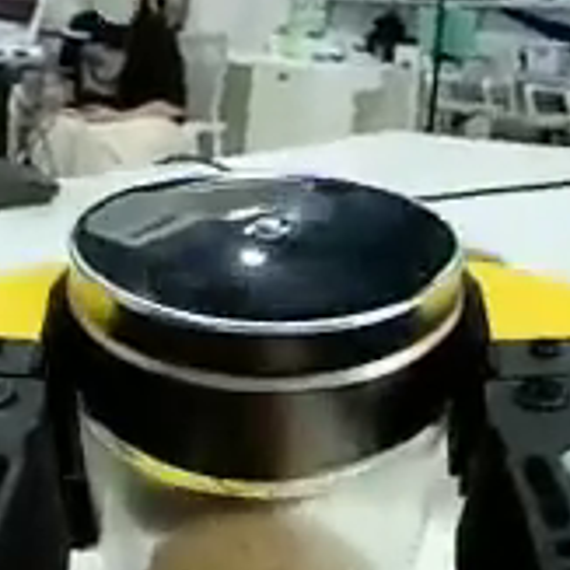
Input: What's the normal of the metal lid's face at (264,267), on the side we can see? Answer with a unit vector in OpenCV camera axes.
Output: (0.04, -0.83, -0.56)
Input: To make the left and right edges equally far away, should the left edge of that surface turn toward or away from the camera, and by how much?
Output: turn it 3° away from the camera
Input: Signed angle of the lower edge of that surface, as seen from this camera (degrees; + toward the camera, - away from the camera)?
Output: 57
